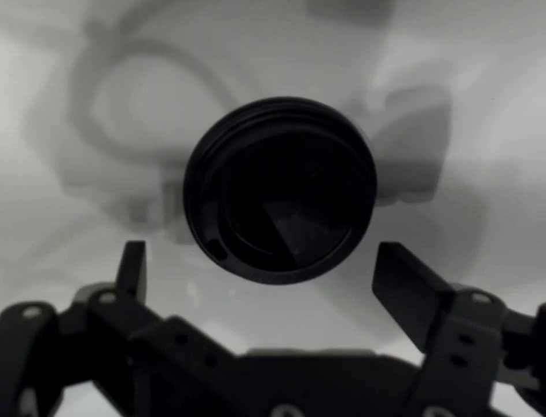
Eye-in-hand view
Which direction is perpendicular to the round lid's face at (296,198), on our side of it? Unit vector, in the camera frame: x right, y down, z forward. (0.13, 0.42, -0.90)
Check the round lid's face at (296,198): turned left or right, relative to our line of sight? Right
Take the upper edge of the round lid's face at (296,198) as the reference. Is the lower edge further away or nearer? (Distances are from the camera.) Further away
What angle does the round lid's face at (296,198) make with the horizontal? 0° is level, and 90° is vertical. 3 degrees
